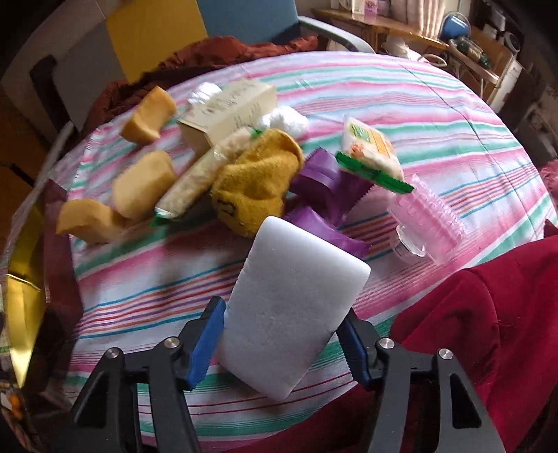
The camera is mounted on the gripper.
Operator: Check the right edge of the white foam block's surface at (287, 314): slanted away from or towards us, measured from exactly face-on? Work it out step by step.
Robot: Normal (right, down, forward): [-0.31, -0.07, -0.95]
Result: towards
